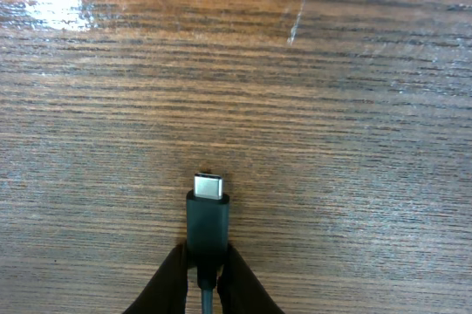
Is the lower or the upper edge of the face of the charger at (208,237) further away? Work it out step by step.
Normal (right, down, forward): [-0.02, 0.39, -0.92]
Result: Lower.
